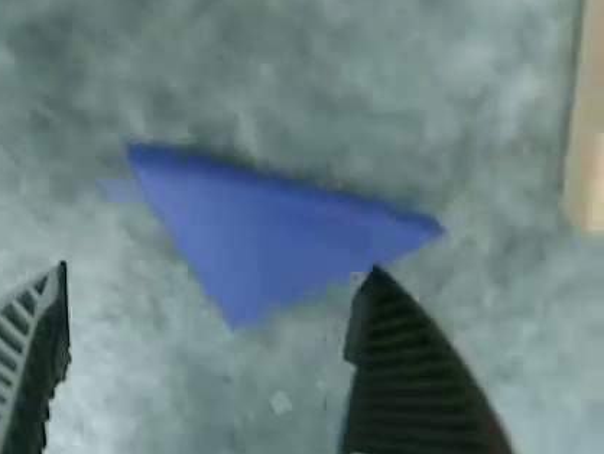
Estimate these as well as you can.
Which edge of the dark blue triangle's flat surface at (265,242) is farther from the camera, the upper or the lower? The lower edge.
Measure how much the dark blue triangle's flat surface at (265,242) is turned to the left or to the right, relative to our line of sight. 15° to the right.
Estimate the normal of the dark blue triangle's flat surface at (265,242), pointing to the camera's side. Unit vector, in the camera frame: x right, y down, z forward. x=0.26, y=0.55, z=-0.80
